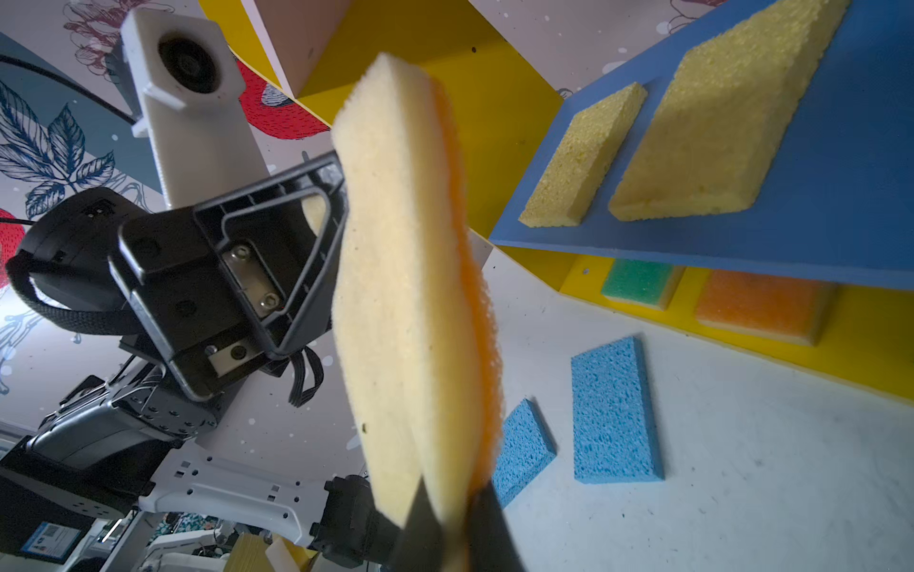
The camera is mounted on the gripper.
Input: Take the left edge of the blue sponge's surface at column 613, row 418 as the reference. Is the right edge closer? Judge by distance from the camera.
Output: Yes
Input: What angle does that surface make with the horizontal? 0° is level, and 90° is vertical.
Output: 1°
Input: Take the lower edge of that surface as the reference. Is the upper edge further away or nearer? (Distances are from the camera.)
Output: Further away
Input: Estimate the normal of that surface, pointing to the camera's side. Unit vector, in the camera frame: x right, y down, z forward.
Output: [-0.81, -0.49, -0.33]
